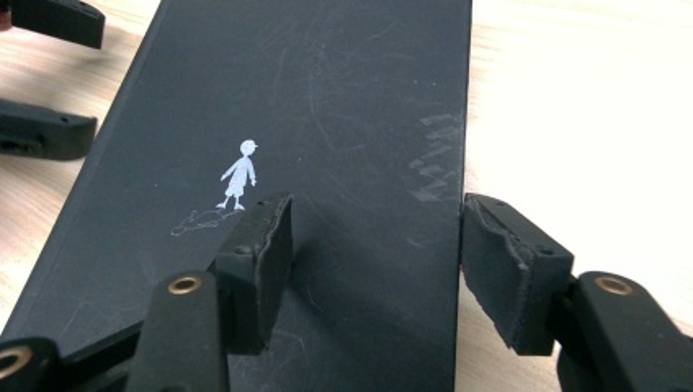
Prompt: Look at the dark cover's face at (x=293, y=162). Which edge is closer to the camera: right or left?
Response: Right

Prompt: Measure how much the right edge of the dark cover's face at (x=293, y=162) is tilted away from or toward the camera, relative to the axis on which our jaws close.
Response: Toward by 10°

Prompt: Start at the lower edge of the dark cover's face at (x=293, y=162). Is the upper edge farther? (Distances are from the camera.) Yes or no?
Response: Yes

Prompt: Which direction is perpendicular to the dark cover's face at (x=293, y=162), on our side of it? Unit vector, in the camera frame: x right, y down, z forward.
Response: [-0.17, -0.34, -0.92]

